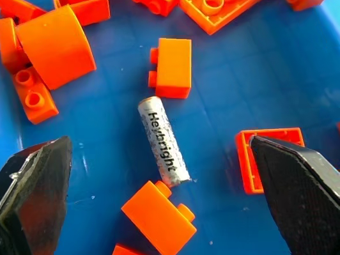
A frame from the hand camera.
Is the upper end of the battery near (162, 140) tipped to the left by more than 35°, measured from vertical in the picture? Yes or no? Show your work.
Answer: Ends: upper (146, 98); lower (178, 184)
Result: no
